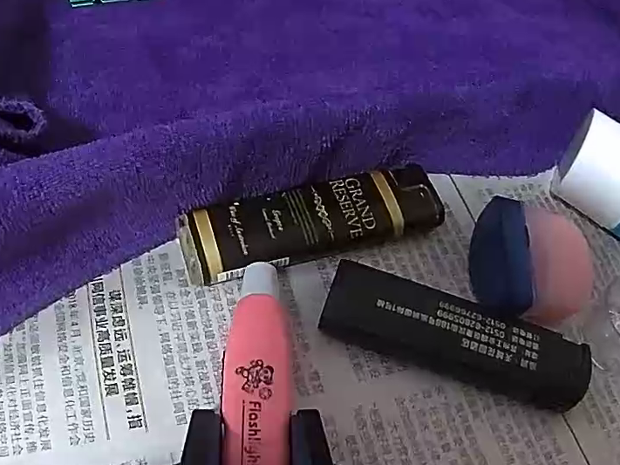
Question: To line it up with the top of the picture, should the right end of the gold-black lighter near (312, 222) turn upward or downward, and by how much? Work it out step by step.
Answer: Ends: right (442, 192); left (182, 255)
Result: Turn it 14° downward

